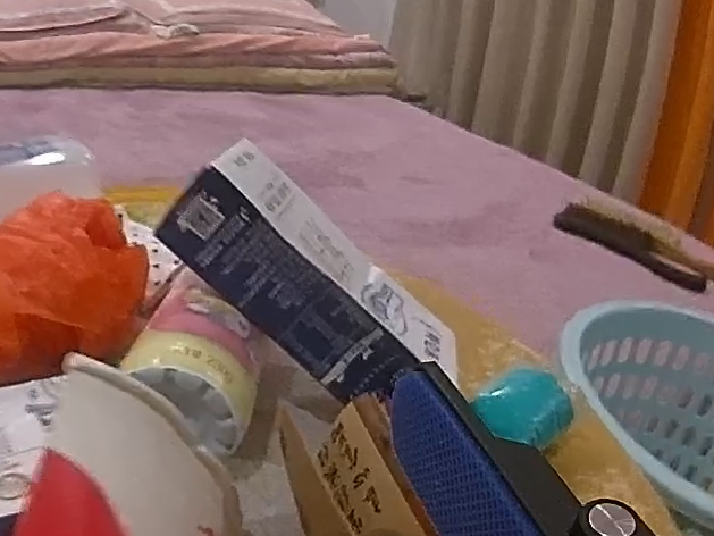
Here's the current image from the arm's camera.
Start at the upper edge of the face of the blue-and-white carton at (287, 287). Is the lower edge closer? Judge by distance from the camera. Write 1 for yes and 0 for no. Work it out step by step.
Normal (right, down, forward): (-0.06, 0.33, -0.94)
Result: 0

